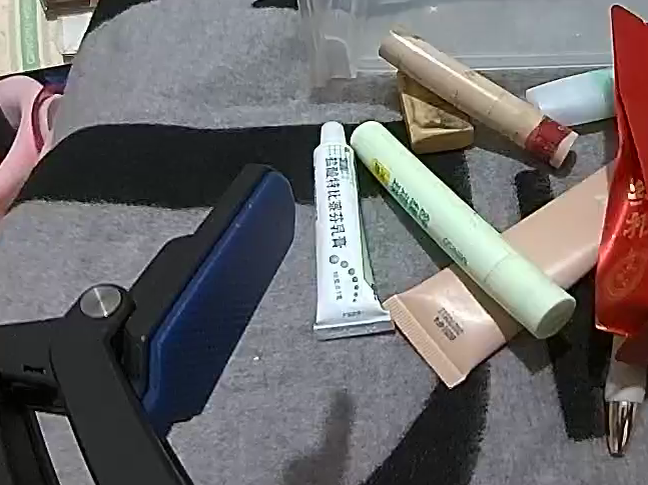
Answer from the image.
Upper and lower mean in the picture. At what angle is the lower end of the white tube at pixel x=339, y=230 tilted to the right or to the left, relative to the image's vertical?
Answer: right by 6 degrees
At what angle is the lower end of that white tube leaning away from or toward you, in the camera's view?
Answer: toward by 32 degrees
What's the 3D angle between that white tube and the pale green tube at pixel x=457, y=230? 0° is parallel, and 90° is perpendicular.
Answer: 28 degrees
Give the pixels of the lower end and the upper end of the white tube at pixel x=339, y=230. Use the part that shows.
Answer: x=352, y=337 and x=331, y=121
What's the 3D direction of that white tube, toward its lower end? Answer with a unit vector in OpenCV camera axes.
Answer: (0.04, 0.86, -0.50)
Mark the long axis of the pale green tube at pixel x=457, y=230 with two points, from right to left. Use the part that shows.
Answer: x=563, y=326 and x=356, y=127
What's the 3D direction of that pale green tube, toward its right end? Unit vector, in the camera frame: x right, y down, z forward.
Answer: (0.42, 0.60, -0.68)
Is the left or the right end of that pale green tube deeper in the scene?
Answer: left
